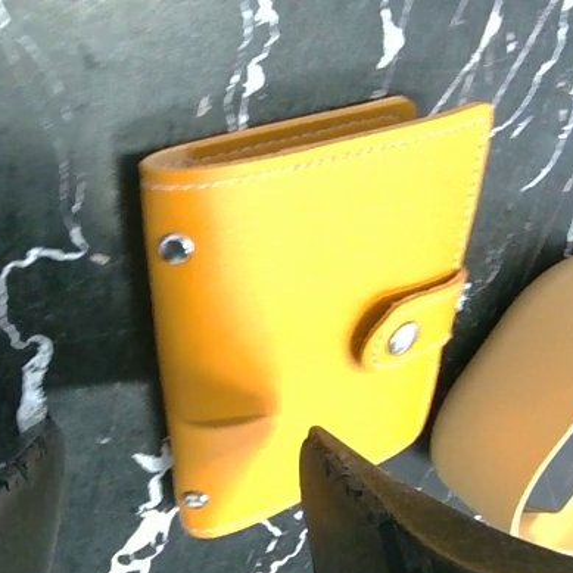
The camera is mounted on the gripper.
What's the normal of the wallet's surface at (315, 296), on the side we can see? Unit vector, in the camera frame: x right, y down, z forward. (0.54, 0.45, -0.72)
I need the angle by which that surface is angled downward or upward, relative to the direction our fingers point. upward by 14 degrees
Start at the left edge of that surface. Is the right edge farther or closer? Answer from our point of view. farther
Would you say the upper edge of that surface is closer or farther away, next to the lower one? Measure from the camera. closer
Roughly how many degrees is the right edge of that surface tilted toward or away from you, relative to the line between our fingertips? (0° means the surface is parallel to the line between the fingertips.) away from me by 25 degrees
